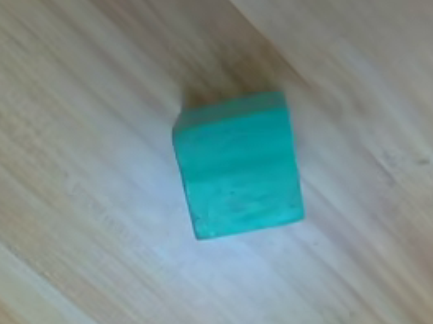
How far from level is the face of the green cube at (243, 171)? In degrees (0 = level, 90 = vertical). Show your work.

Normal (right, down, forward): (-0.03, 0.28, -0.96)
Up: (-0.03, 0.25, -0.97)
Result: 2 degrees

